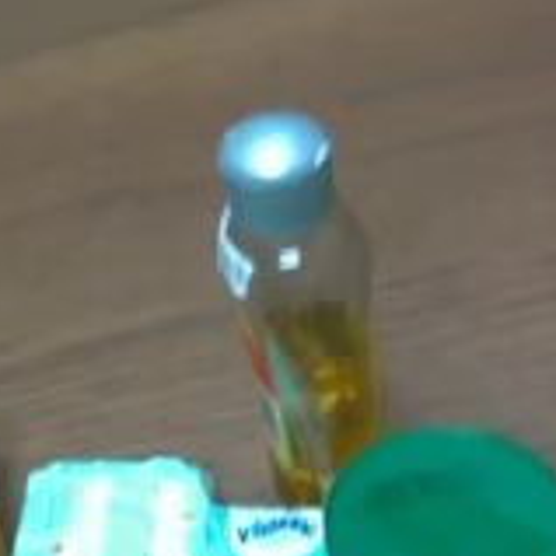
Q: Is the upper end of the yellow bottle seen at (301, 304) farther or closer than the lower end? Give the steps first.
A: Ends: upper (264, 113); lower (338, 499)
Axis, lower to upper (right, down, forward): x=-0.16, y=-0.79, z=-0.59
Result: Closer
